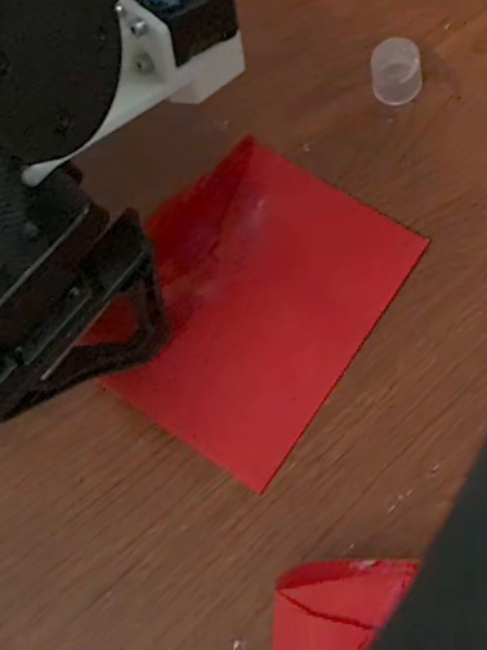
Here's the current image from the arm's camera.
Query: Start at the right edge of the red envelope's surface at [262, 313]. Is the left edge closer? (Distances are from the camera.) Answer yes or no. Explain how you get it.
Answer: Normal (right, down, forward): (-0.21, -0.37, -0.90)
Result: no
